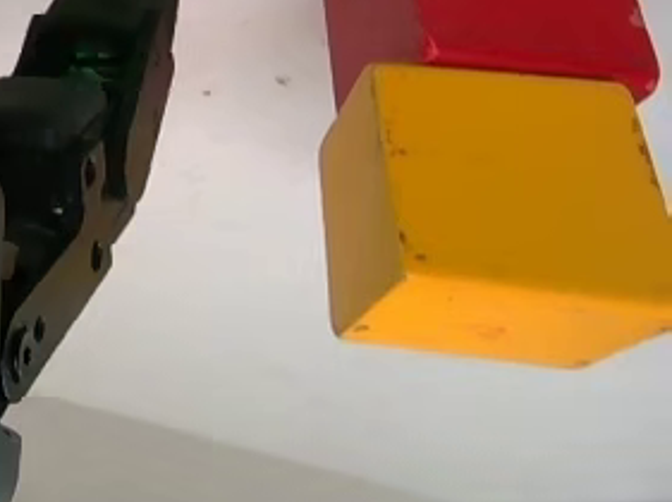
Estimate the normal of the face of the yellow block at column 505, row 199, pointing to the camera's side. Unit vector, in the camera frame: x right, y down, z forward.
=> (0.27, -0.31, -0.91)
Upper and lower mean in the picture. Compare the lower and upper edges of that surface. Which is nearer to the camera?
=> lower
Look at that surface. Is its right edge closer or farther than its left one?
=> farther
